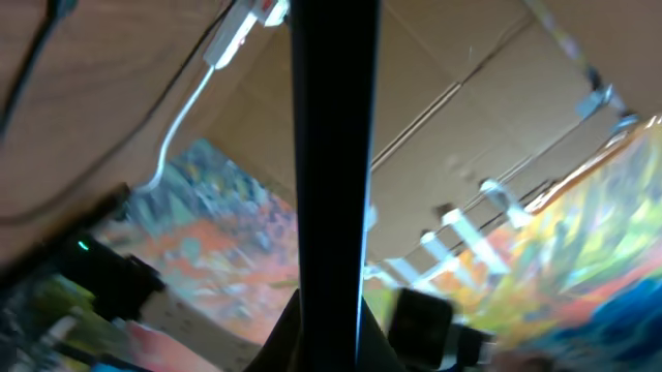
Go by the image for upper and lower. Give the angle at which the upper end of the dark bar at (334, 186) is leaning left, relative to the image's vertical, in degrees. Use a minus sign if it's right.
0

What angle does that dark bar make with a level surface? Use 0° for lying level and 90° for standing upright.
41 degrees

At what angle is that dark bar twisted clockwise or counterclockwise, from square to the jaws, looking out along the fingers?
counterclockwise by 1 degree

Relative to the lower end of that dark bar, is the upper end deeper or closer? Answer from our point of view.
closer

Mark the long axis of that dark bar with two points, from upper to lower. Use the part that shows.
(335, 0) and (333, 371)

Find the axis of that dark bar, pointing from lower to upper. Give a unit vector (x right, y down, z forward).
[0.00, -0.92, -0.40]

